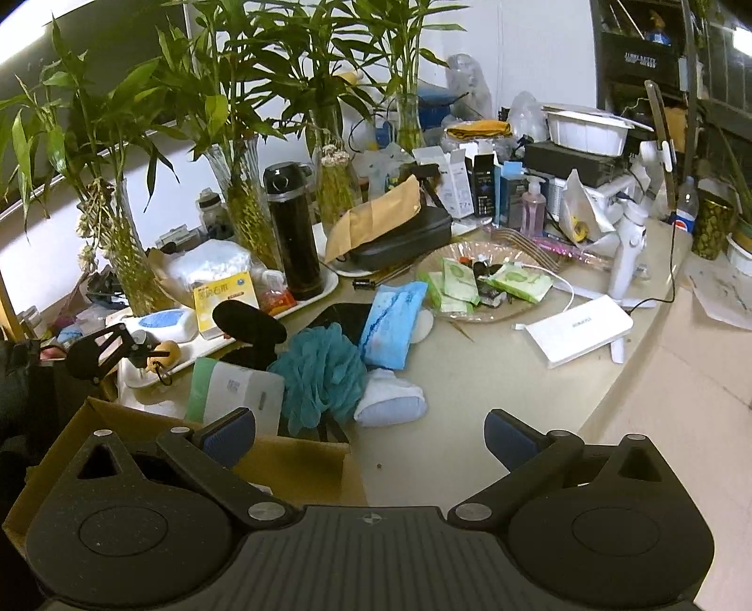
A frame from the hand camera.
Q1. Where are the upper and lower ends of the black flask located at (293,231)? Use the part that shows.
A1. (279,163) and (309,299)

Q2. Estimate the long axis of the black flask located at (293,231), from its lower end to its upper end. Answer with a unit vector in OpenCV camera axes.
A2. x=-0.10, y=-0.82, z=-0.57

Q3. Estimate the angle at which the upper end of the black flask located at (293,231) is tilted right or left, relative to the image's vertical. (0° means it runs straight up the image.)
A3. left by 13 deg

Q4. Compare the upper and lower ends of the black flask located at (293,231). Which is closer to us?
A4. upper

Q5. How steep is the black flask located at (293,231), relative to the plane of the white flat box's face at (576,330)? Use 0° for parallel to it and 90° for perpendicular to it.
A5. 78 deg

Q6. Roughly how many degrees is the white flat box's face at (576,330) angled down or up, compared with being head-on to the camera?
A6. up by 43 deg

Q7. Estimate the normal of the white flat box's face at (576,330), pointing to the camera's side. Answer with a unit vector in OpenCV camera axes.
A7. x=-0.27, y=-0.72, z=-0.64

